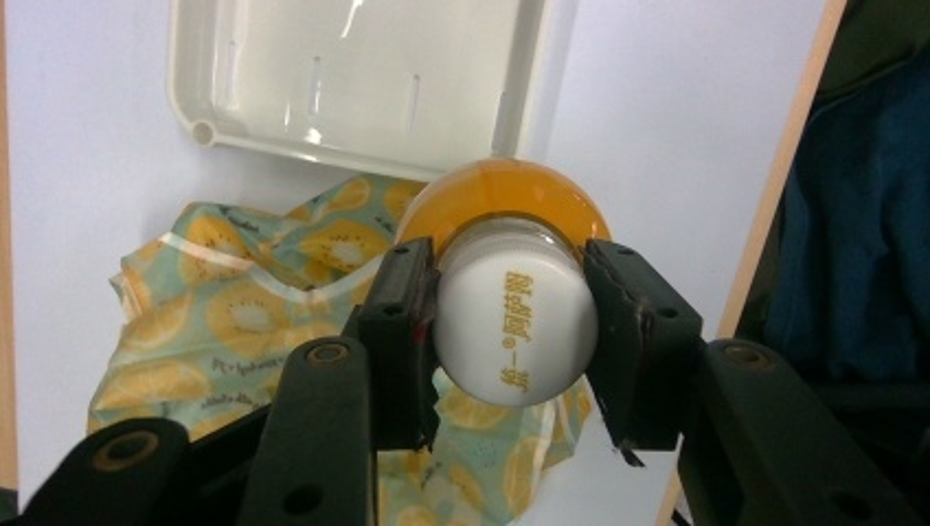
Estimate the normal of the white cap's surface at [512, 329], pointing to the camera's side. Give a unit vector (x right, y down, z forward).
[-0.02, 0.20, -0.98]
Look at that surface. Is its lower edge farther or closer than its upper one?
farther
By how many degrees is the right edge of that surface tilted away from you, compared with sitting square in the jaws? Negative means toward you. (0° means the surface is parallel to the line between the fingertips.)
-1
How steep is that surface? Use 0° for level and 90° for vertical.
3°
